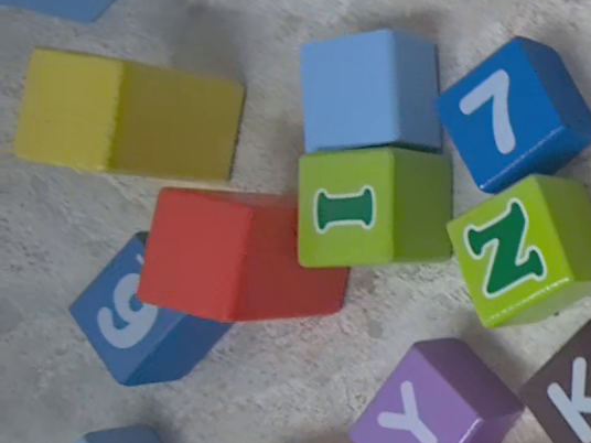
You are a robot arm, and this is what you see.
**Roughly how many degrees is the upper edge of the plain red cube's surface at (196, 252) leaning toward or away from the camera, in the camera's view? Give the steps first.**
Normal (right, down, forward): [-0.78, -0.01, -0.63]
Result: toward by 1°

